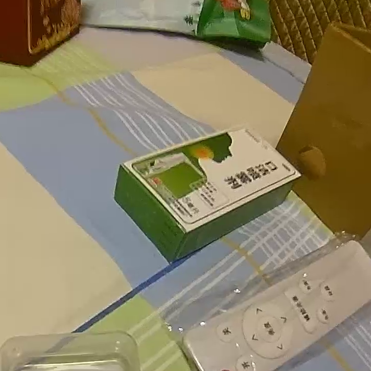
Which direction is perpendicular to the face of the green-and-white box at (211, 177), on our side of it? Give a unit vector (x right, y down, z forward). x=0.29, y=-0.68, z=-0.67
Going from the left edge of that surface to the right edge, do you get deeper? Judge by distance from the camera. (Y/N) Y
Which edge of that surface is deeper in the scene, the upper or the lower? the upper edge
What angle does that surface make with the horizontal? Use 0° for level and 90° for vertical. 2 degrees
